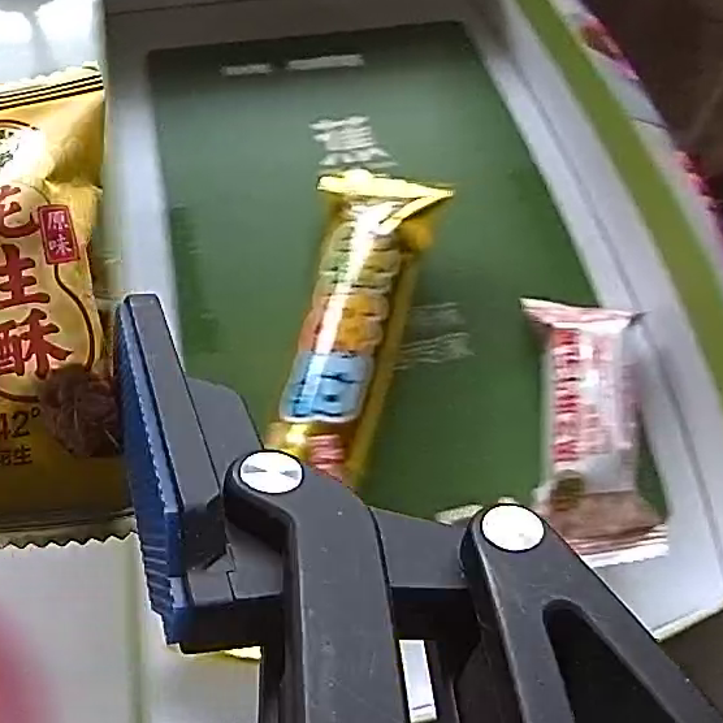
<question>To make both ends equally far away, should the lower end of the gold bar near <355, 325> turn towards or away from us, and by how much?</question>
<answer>Turn it away from us by 35°.</answer>
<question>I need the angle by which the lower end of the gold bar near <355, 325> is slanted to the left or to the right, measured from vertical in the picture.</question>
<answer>To the left by 14°.</answer>
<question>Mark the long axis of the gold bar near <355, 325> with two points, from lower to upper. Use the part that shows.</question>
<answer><313, 473> and <388, 175></answer>
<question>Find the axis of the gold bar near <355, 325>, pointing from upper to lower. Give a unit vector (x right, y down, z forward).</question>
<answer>(-0.19, 0.83, -0.52)</answer>
